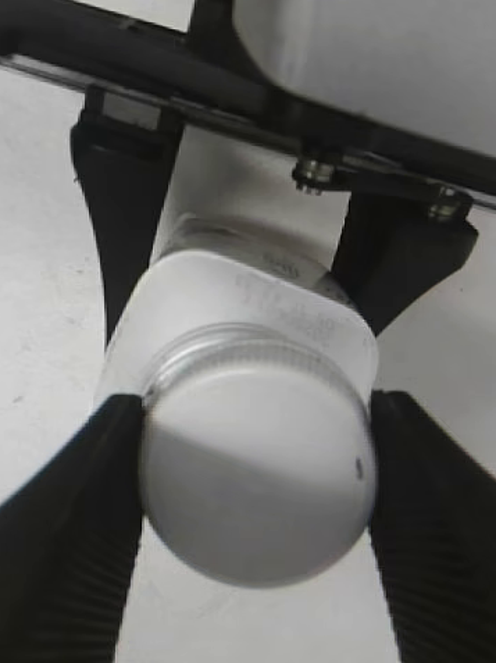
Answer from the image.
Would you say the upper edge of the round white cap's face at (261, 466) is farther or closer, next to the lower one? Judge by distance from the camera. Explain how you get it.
Normal (right, down, forward): (-0.04, 0.19, -0.98)
Result: closer

